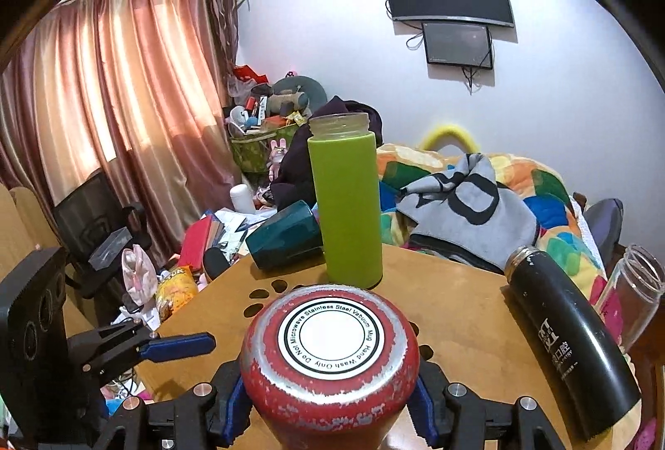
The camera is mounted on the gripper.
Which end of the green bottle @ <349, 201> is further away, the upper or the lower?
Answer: the lower end
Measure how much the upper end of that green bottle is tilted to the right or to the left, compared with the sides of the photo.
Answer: to the left by 5°
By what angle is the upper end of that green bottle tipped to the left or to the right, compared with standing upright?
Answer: to the right by 1°
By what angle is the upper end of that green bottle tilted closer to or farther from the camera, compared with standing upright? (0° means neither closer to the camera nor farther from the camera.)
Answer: farther from the camera by 1°
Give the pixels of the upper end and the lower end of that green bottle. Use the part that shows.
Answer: <339, 114> and <355, 289>
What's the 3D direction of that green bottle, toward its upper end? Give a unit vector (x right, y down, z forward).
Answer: (-0.11, -0.89, -0.44)
